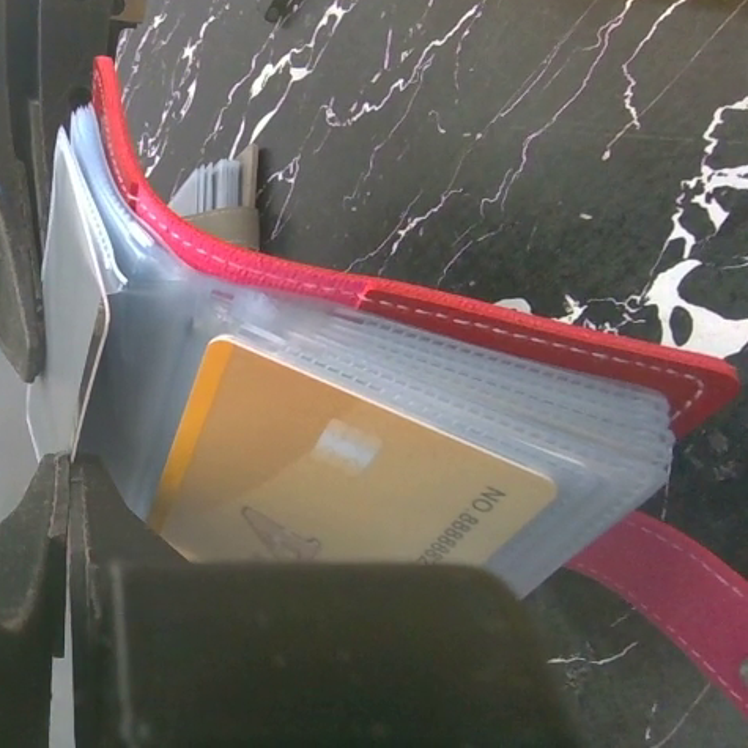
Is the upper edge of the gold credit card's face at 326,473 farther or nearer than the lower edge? Nearer.
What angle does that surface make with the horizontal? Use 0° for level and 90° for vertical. 61°.
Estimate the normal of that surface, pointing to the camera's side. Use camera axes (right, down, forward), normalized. x=0.00, y=0.57, z=-0.82
